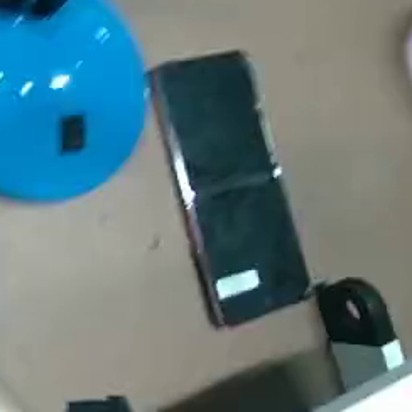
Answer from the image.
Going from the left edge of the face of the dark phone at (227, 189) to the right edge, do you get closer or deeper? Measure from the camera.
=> deeper
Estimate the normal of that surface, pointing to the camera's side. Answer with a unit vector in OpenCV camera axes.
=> x=0.57, y=-0.16, z=-0.81
